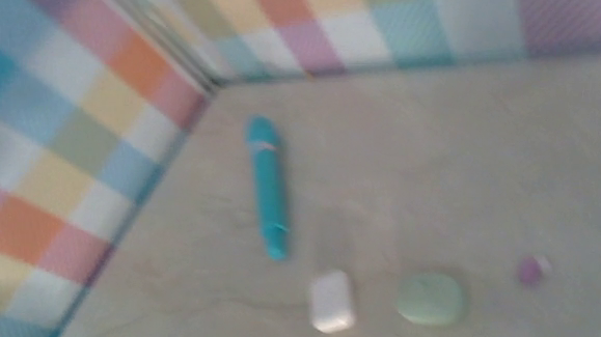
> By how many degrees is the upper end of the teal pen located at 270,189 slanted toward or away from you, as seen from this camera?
42° away from me
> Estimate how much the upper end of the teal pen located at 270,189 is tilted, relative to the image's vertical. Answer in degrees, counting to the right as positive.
-7
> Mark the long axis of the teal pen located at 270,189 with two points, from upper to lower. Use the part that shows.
260,115 and 279,260
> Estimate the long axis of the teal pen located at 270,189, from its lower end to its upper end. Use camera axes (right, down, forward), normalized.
(-0.14, -0.73, 0.67)
